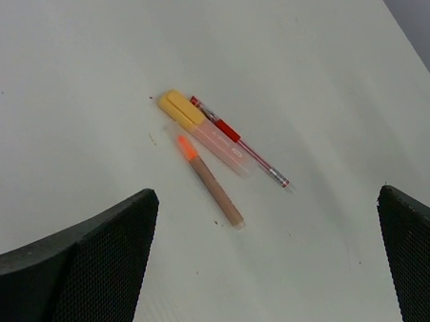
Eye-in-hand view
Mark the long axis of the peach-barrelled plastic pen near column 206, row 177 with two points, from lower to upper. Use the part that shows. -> column 242, row 227 and column 171, row 125
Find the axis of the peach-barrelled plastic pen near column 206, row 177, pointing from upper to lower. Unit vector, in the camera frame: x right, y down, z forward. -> (0.56, 0.82, -0.13)
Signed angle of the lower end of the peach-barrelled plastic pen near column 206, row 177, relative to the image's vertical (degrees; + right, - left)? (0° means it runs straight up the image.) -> 35
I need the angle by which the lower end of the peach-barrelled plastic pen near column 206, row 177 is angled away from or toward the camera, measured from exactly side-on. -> 6 degrees toward the camera
